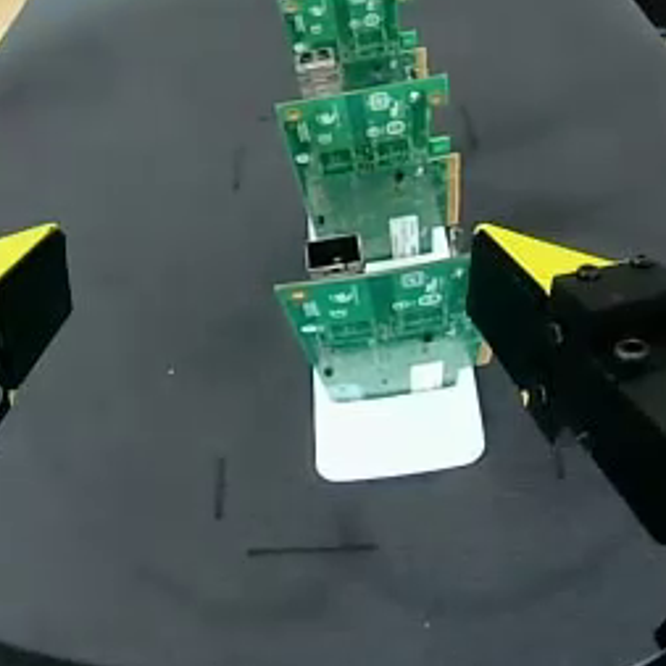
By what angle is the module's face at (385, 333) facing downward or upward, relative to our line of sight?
67 degrees downward
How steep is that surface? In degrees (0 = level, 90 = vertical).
90 degrees
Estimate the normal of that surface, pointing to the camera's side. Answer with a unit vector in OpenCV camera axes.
x=0.05, y=0.91, z=-0.40
